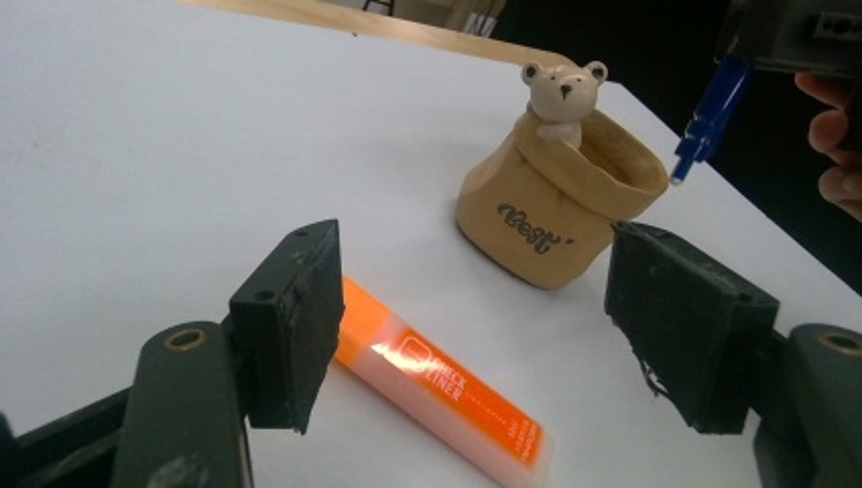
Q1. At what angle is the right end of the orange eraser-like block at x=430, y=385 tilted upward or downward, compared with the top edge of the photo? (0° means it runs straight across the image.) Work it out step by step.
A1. Ends: right x=547, y=478; left x=324, y=300
Result: 39 deg down.

